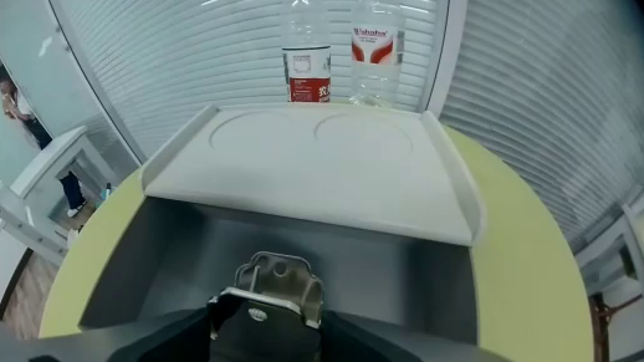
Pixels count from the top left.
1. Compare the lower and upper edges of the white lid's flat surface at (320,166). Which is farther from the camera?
Upper
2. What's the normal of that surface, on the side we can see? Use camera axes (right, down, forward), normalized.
[0.07, -0.72, -0.69]
